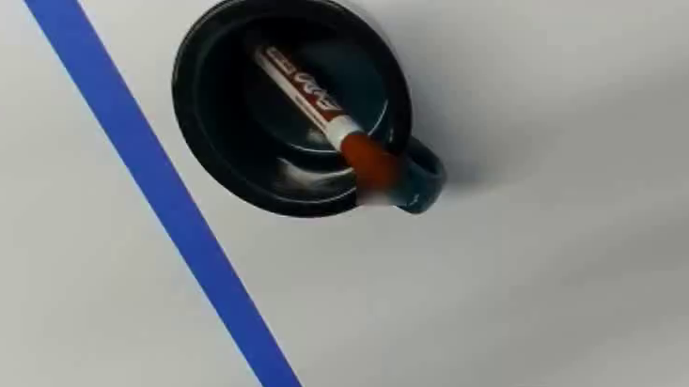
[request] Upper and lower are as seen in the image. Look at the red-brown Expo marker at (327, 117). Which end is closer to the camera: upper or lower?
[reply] lower
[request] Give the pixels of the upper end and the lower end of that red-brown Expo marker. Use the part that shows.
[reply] (254, 38) and (392, 187)
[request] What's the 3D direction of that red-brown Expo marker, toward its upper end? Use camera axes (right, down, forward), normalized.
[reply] [-0.51, -0.60, 0.61]
